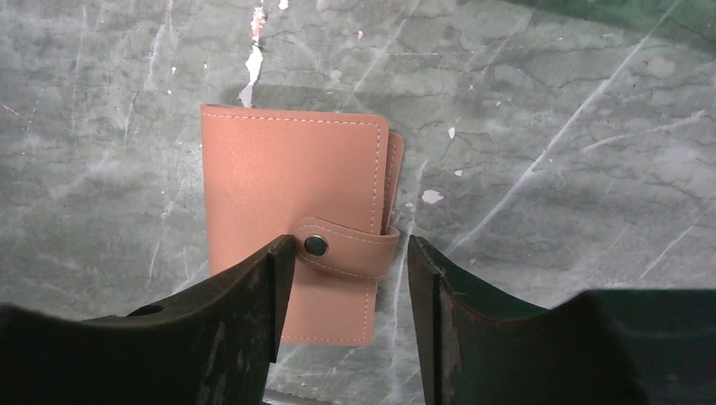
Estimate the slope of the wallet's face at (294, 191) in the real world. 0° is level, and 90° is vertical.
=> 1°
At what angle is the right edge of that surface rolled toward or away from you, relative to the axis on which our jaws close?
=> toward by 2°
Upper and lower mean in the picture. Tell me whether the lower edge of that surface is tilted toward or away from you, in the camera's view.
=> away
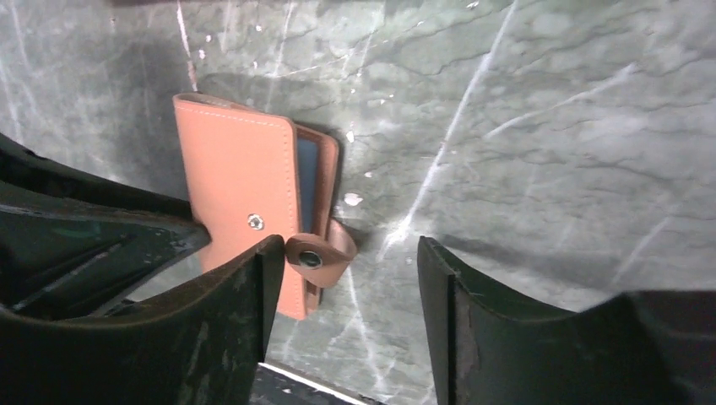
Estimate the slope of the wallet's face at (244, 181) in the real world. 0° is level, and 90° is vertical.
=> 3°
